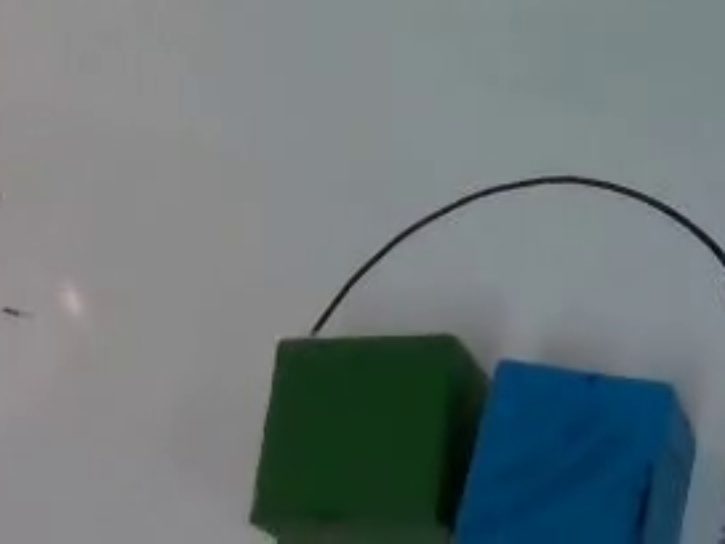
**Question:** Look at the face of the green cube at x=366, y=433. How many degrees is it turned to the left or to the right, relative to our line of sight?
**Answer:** Left by 17 degrees

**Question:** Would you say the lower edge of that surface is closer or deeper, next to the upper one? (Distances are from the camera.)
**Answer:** Closer

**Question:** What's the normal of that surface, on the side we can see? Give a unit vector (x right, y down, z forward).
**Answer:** x=-0.29, y=-0.34, z=-0.90

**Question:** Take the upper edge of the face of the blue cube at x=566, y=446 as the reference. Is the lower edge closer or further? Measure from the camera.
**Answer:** Closer

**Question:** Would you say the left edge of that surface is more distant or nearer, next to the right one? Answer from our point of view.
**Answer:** More distant

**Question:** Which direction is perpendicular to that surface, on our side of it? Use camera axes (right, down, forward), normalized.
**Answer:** x=-0.29, y=-0.36, z=-0.89

